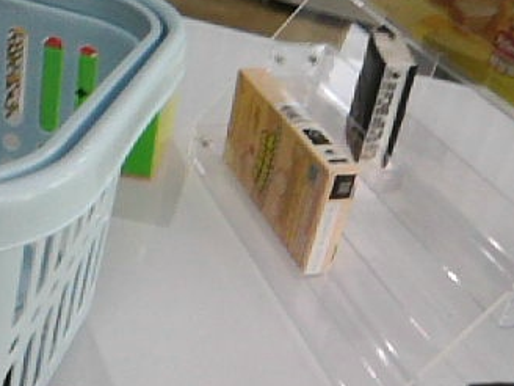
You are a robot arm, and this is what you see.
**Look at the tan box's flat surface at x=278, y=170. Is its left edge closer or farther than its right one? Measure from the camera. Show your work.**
Normal (right, down, forward): [-0.90, 0.05, -0.44]
Result: farther

